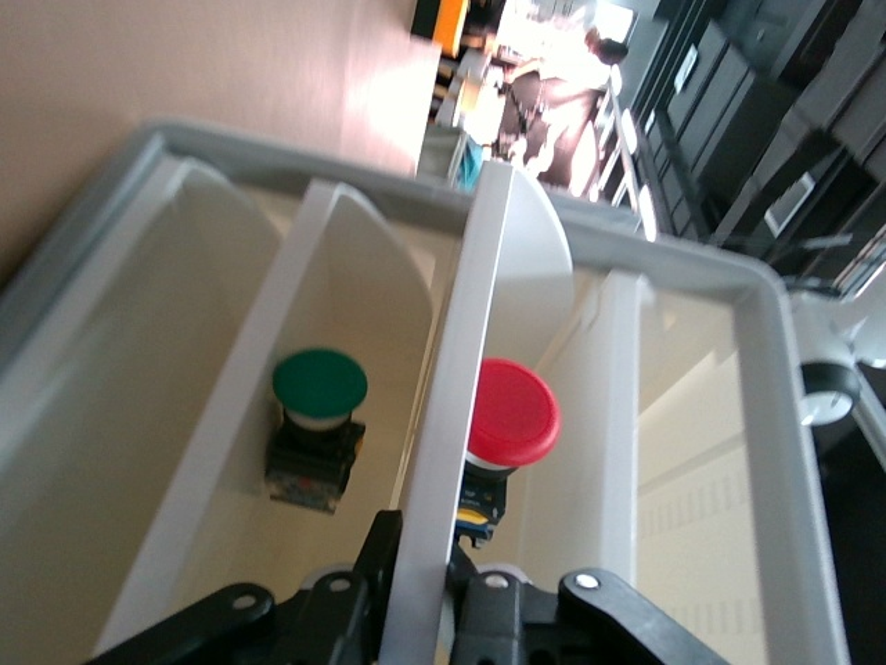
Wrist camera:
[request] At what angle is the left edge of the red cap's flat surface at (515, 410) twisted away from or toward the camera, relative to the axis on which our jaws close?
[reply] 9 deg toward
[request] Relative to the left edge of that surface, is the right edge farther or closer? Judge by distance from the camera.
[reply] farther
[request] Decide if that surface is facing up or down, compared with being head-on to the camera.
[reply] up
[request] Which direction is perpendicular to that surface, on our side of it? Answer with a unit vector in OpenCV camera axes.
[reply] x=0.14, y=-0.58, z=-0.80
